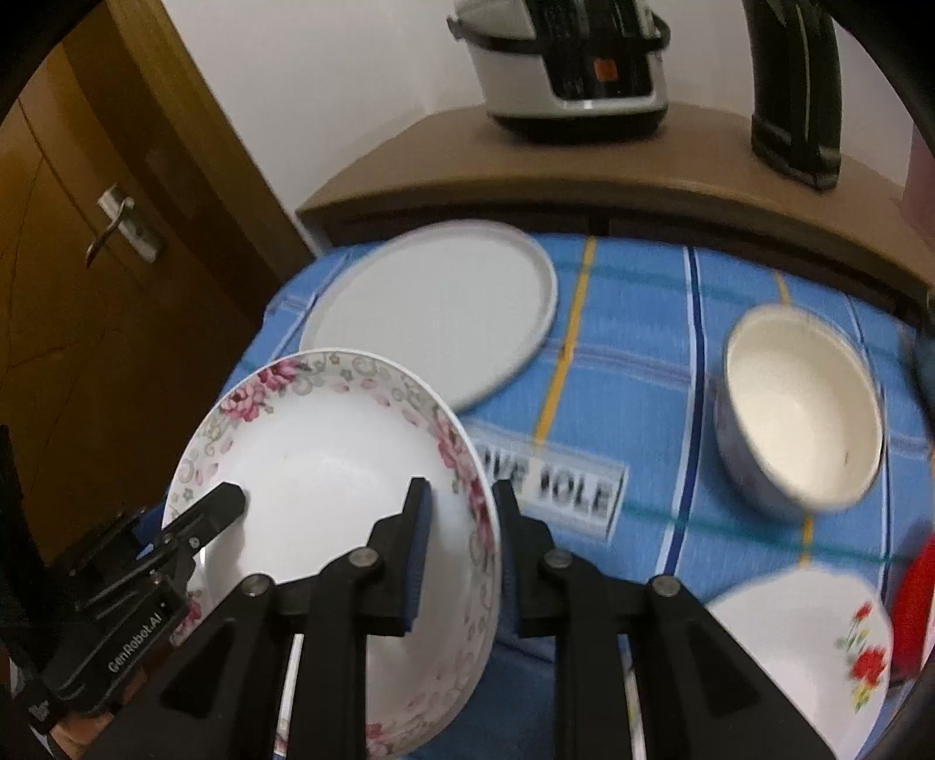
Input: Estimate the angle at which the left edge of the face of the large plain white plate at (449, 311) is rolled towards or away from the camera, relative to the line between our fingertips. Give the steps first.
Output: Normal (right, down, forward): [-0.27, -0.54, -0.79]
Line between the fingertips: [1.00, 0.00, 0.03]
Result: 18° away
